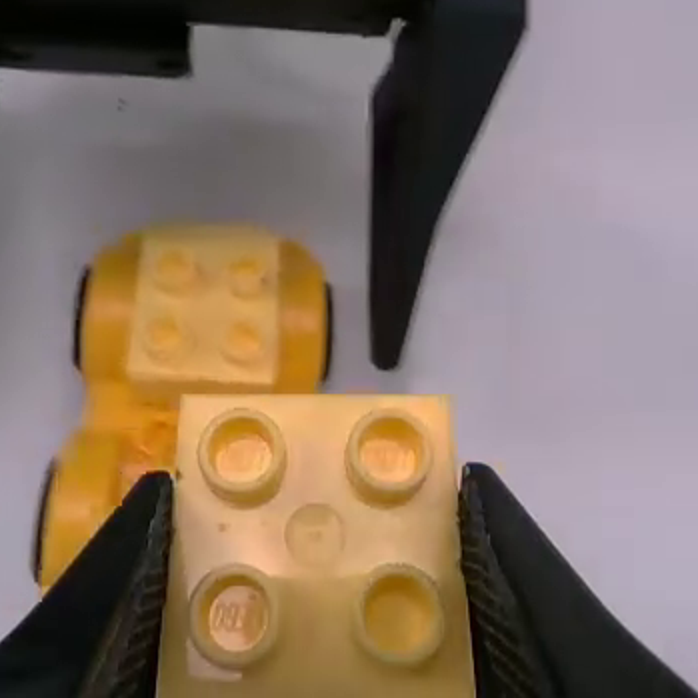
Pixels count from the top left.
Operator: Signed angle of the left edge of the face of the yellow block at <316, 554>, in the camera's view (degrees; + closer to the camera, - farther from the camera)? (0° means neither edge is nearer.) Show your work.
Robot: Normal (right, down, forward): x=0.04, y=-0.31, z=-0.95
Result: 0
